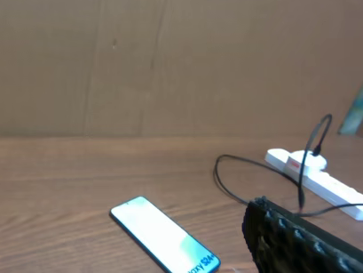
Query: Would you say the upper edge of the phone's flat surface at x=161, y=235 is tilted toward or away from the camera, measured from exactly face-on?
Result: Away
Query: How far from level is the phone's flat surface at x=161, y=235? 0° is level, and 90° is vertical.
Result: 1 degree
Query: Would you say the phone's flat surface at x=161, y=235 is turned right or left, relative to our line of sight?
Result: Right
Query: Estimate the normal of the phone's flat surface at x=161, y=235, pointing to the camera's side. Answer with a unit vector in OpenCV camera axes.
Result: x=0.22, y=-0.88, z=-0.43
